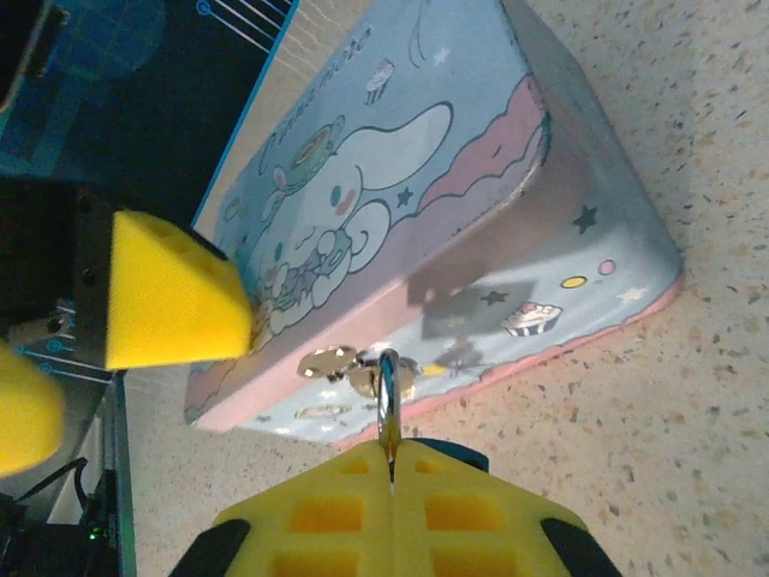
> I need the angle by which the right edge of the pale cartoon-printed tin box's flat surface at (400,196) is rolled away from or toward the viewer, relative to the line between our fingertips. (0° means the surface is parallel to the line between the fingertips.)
48 deg toward the viewer
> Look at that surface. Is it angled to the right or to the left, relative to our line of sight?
To the left
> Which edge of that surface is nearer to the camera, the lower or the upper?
The lower edge
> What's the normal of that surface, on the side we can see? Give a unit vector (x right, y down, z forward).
(-0.76, -0.31, -0.58)
